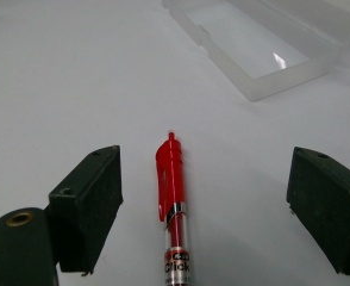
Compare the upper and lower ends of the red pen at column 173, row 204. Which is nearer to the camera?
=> The lower end.
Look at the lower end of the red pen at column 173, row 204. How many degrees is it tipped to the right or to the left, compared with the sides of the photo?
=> 5° to the right.
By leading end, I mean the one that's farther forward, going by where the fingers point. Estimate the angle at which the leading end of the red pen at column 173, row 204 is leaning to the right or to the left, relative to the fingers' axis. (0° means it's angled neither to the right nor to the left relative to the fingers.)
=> 7° to the left.
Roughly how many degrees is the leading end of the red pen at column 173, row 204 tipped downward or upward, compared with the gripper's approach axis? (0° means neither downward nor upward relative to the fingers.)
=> 33° upward.
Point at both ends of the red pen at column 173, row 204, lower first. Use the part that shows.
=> column 180, row 285 and column 166, row 133
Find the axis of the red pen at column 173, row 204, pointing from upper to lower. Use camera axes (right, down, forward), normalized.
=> [0.09, 0.77, -0.63]
